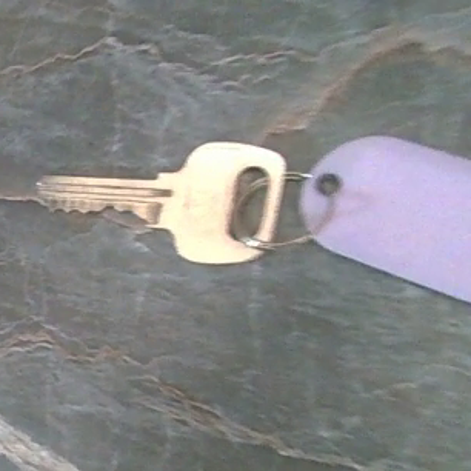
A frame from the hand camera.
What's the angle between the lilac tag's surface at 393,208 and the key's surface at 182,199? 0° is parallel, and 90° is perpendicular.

2 degrees.

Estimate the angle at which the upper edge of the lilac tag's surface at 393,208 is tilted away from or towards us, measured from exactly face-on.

Away from us by 7 degrees.

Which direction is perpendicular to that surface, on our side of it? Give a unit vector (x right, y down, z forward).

x=-0.07, y=-0.10, z=-0.99

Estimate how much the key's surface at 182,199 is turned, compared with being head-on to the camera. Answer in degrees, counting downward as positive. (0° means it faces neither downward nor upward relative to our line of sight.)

-11

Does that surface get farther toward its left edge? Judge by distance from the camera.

Yes.

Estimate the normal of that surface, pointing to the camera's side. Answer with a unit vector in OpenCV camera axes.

x=-0.08, y=-0.13, z=-0.99

